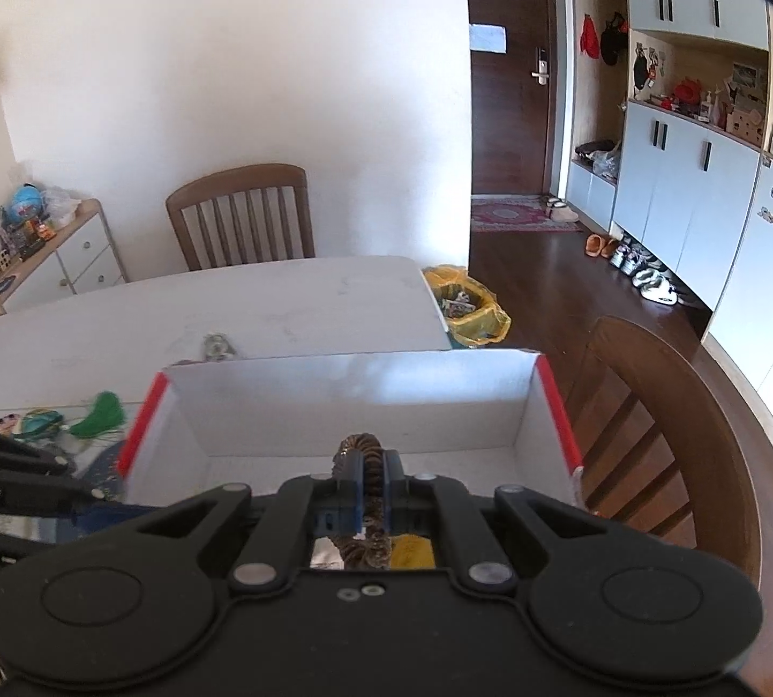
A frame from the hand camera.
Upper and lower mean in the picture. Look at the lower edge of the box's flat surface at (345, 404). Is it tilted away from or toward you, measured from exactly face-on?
away
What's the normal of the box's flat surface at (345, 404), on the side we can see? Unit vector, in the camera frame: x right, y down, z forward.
[0.01, 0.60, -0.80]
